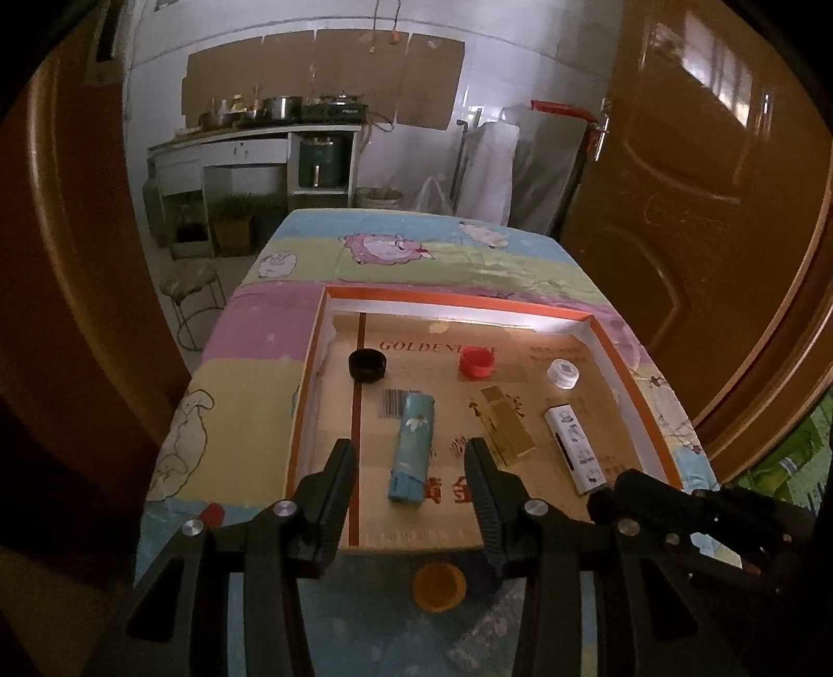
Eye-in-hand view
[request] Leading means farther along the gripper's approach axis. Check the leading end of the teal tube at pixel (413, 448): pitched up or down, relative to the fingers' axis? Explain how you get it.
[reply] Ends: upper (420, 392); lower (406, 503)
Axis, lower to upper (right, down, forward): x=0.11, y=-0.68, z=0.72
Fingers: x=-0.02, y=-0.19, z=0.98
Result: Up
